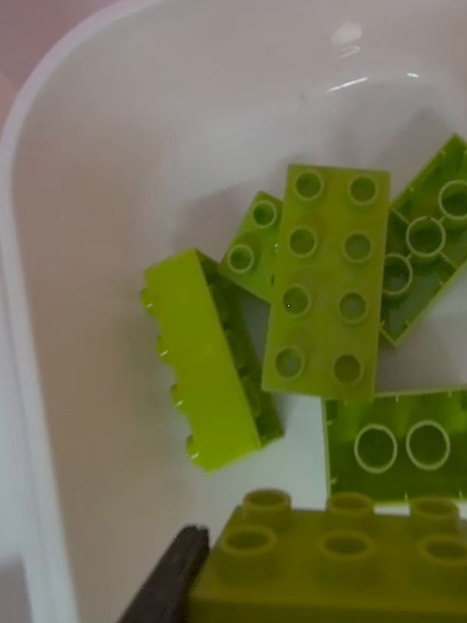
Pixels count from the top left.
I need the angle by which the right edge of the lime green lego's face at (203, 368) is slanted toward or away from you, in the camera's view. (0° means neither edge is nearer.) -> Toward by 20 deg
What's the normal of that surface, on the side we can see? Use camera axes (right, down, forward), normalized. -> [-0.29, -0.10, -0.95]
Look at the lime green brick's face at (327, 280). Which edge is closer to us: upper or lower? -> Lower
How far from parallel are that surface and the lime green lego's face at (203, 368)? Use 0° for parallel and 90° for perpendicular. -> 4 deg
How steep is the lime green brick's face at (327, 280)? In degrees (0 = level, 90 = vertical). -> 3 deg
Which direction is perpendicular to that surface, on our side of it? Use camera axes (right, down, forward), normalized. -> [-0.24, -0.15, -0.96]
